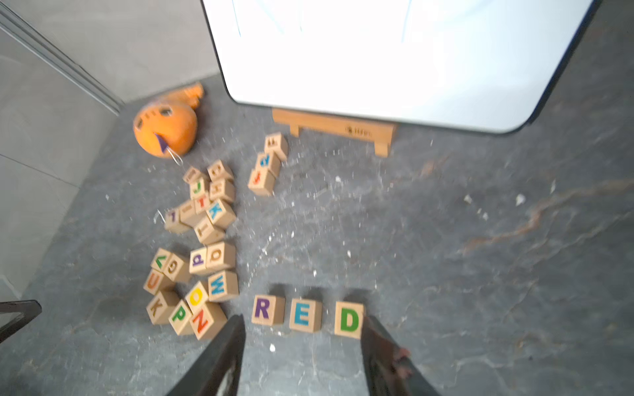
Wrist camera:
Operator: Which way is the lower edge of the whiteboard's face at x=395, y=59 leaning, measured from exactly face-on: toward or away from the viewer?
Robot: Away from the viewer
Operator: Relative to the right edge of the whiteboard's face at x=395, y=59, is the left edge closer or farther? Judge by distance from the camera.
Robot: Farther
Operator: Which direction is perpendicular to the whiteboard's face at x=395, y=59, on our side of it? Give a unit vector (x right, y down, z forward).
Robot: x=-0.47, y=0.59, z=-0.66
